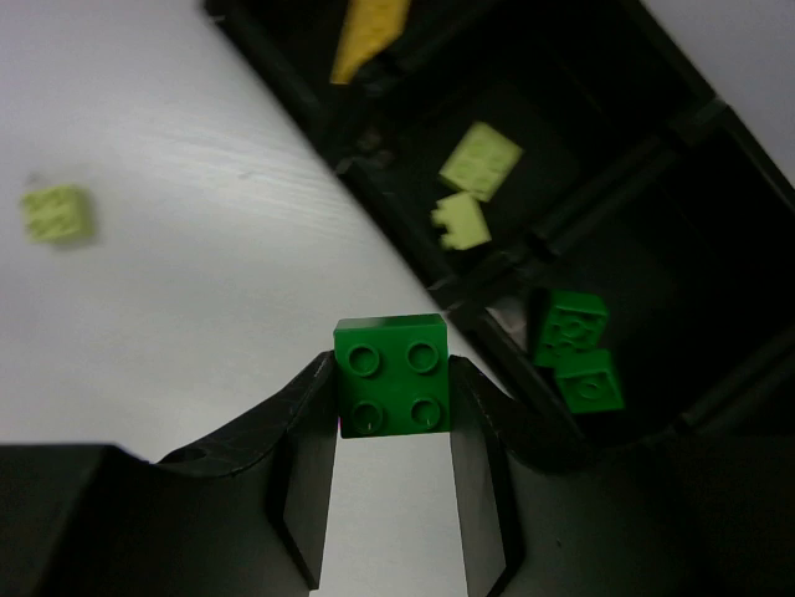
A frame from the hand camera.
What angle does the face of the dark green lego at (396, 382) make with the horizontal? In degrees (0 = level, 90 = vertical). 7°
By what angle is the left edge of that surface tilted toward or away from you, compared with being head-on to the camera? 1° toward me
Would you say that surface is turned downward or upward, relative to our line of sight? downward
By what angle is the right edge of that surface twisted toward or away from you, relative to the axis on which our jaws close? 2° away from me
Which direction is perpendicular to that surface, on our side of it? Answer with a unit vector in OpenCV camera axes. (0.02, 0.12, -0.99)
